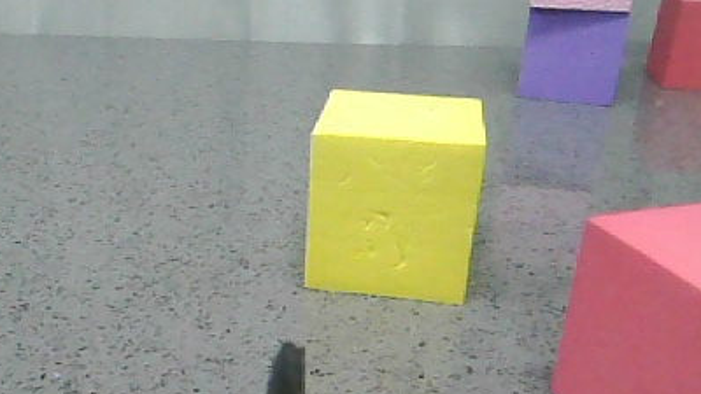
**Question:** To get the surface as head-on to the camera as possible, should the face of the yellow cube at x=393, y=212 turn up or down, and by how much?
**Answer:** turn it up by 22 deg

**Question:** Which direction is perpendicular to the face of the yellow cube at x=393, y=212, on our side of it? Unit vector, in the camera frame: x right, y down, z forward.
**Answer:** x=-0.11, y=0.36, z=-0.93

